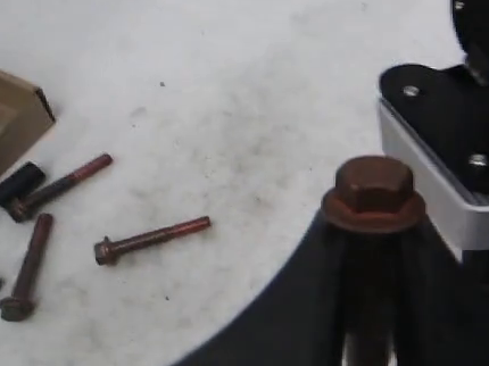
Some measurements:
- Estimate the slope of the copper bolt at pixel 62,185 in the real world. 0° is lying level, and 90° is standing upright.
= 4 deg
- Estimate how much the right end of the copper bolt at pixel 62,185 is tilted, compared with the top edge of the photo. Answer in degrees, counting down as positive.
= -31
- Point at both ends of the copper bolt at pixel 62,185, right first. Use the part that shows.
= 110,156 and 11,216
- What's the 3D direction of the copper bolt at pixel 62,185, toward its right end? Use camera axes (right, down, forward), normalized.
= (0.77, -0.56, 0.31)
